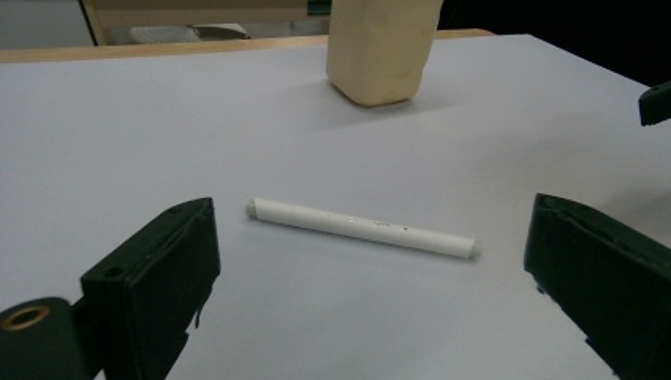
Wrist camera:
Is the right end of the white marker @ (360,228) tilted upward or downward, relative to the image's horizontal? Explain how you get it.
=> Ends: right (481,250); left (246,206)
Result: downward
